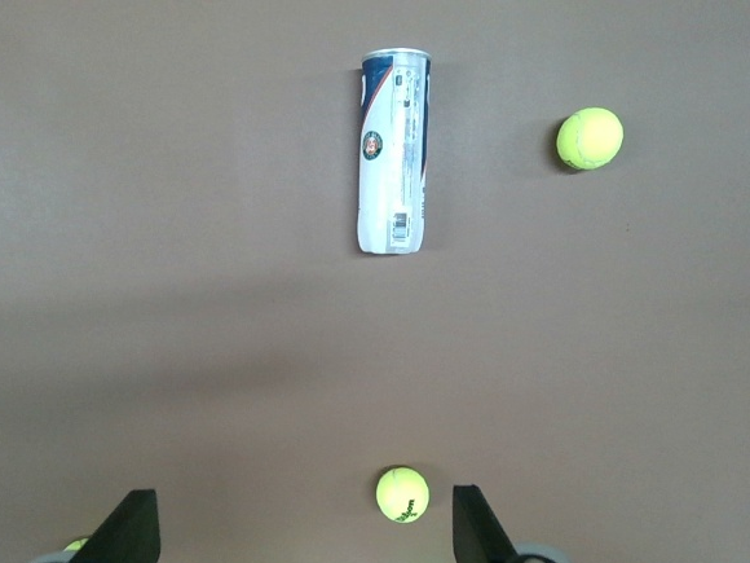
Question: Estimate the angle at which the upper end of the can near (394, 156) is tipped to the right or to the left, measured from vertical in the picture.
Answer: 2 degrees right.

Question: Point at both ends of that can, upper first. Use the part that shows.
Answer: (397, 48) and (391, 253)

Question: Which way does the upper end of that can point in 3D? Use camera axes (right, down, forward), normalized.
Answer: (0.02, -0.99, -0.16)

